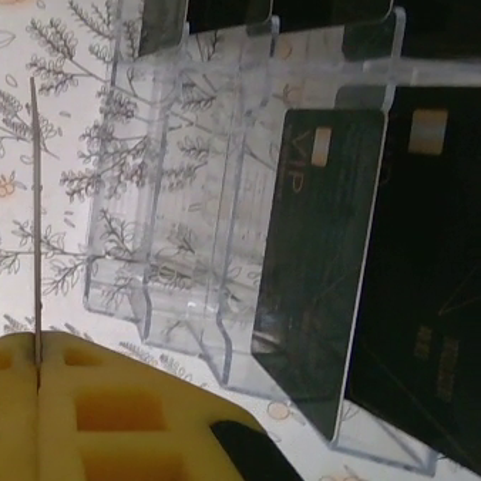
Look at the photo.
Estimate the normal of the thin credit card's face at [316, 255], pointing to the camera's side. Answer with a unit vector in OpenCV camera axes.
x=-0.94, y=-0.09, z=-0.34
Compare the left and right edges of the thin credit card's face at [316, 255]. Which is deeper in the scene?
the left edge
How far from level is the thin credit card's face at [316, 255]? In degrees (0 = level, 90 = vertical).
78°
